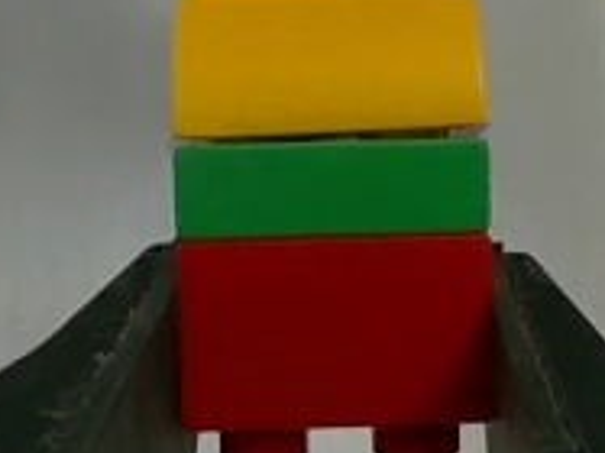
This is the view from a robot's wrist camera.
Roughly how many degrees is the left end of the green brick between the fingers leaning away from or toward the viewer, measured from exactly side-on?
away by 1 degree
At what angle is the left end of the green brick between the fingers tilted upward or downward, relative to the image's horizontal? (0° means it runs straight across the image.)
down by 2 degrees
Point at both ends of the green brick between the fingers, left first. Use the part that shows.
<175, 194> and <489, 182>
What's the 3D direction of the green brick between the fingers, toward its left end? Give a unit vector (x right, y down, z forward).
x=-1.00, y=0.03, z=0.04
